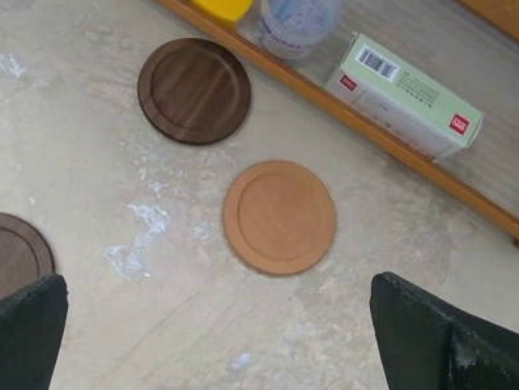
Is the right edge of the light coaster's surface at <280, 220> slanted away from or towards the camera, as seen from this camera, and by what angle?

16 deg away from the camera

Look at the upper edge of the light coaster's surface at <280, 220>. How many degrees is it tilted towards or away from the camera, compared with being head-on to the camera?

12 deg away from the camera

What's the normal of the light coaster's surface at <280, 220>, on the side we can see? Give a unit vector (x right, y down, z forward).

(0.23, -0.25, -0.94)

